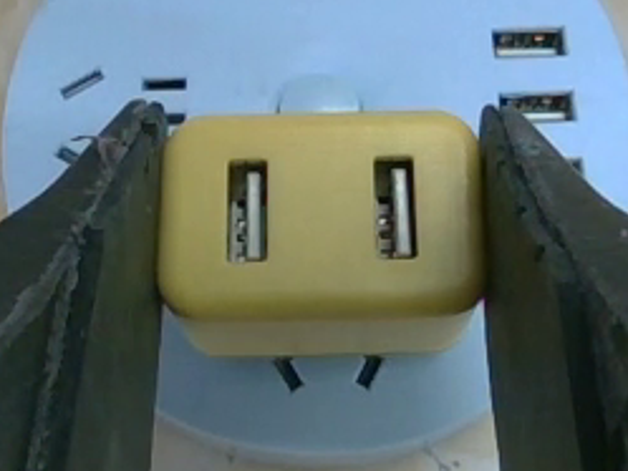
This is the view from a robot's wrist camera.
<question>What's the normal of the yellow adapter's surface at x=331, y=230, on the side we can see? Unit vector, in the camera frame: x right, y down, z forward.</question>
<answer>(-0.01, -0.20, -0.98)</answer>
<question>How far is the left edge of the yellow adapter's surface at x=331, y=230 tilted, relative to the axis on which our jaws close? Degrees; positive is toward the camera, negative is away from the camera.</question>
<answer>0</answer>
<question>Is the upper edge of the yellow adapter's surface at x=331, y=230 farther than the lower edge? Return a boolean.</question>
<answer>true</answer>
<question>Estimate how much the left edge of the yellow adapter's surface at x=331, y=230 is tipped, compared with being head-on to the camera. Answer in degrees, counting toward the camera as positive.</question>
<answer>1</answer>
